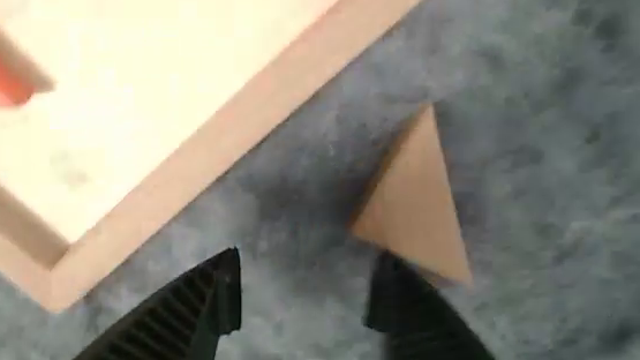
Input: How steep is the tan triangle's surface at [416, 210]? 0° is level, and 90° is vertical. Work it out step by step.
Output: Normal (right, down, forward): (0.08, 0.39, -0.92)
Up: (0.07, 0.37, -0.93)
Result: 1°
